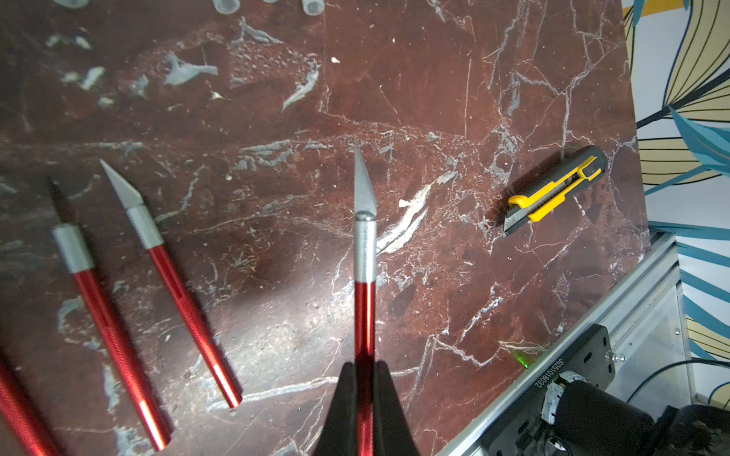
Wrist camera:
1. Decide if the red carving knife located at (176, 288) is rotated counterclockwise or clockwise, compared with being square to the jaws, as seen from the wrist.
counterclockwise
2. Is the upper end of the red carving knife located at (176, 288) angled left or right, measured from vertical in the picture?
left
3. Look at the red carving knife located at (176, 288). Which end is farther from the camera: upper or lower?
lower
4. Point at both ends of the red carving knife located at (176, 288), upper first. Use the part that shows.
(110, 158) and (237, 405)
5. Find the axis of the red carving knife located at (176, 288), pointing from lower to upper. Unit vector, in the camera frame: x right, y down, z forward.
x=-0.34, y=-0.92, z=-0.20
